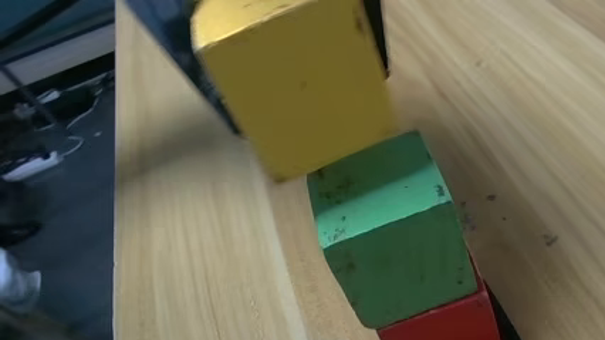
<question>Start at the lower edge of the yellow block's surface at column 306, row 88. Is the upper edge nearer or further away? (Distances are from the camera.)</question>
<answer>Nearer</answer>
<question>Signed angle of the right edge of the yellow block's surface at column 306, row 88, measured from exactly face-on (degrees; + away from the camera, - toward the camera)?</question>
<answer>4</answer>
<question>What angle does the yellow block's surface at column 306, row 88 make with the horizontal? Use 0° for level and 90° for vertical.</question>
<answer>86 degrees</answer>
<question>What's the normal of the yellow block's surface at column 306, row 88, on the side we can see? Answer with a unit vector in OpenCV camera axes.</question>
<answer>[0.06, 0.46, -0.89]</answer>
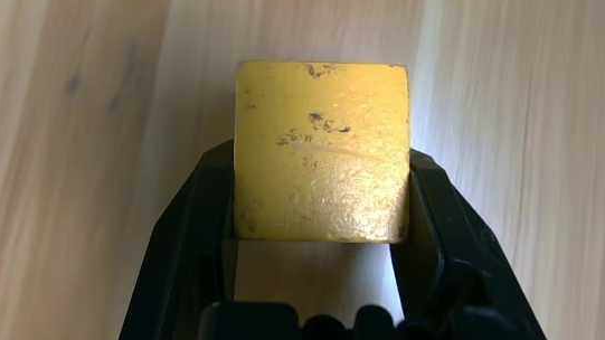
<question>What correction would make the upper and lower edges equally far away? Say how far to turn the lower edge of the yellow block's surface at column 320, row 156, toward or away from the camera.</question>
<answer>Turn it away from the camera by 4 degrees</answer>
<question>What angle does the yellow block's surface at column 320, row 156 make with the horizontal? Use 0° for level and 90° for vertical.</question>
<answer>2 degrees</answer>
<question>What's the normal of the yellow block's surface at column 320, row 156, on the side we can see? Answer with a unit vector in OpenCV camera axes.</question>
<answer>[0.04, -0.03, -1.00]</answer>
